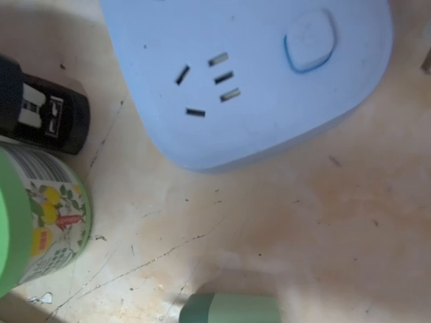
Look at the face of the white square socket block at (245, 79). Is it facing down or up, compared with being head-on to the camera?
up
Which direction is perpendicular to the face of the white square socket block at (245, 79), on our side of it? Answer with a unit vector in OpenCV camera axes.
x=-0.17, y=-0.10, z=-0.98
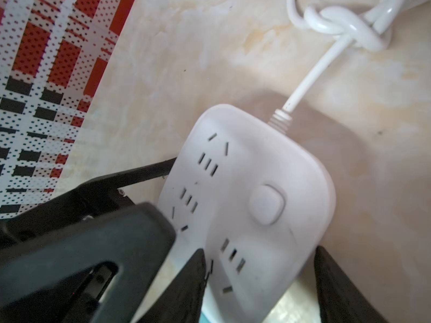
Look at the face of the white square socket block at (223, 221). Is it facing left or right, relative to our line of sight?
left
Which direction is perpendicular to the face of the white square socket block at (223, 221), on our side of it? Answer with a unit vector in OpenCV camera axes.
x=-0.66, y=-0.13, z=-0.74
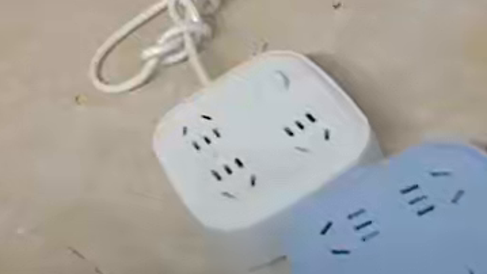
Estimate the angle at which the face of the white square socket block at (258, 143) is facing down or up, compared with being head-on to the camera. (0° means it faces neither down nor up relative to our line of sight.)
up by 43 degrees
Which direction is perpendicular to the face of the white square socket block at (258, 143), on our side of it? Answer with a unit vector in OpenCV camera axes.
x=-0.34, y=-0.64, z=-0.69
